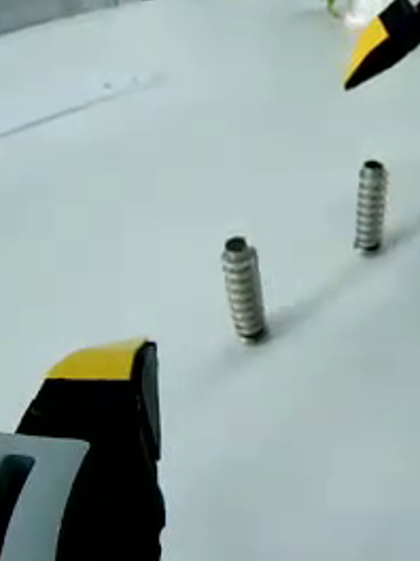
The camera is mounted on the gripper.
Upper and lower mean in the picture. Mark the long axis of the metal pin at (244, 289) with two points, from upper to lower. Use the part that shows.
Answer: (236, 236) and (253, 341)
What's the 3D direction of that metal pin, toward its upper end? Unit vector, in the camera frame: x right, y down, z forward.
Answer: (-0.14, -0.73, -0.67)
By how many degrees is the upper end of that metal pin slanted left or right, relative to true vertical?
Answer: 1 degree right
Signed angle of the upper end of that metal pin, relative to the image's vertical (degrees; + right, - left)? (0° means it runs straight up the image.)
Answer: -9
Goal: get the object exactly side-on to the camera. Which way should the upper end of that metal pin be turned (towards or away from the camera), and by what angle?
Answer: turn it 45 degrees away from the camera
